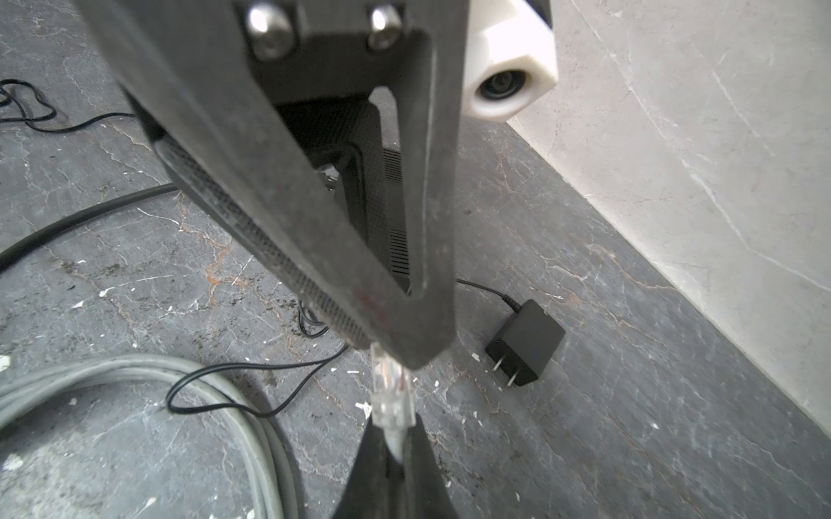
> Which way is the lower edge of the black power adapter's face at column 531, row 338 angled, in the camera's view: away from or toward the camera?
toward
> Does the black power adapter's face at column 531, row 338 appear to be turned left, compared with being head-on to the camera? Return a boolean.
false
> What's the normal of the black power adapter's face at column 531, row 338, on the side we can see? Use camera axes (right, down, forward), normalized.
x=0.29, y=-0.55, z=-0.78
